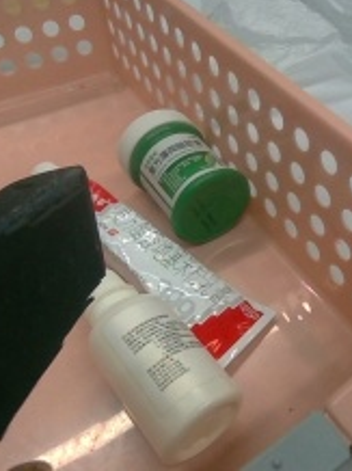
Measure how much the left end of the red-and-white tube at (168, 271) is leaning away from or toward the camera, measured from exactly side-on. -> Away from the camera by 27°.
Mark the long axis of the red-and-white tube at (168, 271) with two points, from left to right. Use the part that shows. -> (81, 192) and (252, 345)
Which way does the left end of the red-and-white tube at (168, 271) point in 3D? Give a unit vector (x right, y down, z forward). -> [-0.66, -0.59, 0.47]
